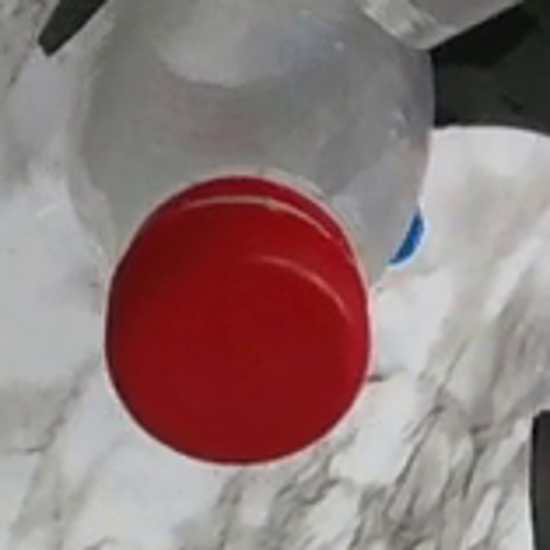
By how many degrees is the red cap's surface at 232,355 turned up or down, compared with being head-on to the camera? down by 28 degrees
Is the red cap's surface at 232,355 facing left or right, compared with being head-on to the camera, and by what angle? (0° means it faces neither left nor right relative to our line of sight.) right by 2 degrees
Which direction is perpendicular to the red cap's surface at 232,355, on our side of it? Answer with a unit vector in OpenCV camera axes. x=0.06, y=0.42, z=-0.90
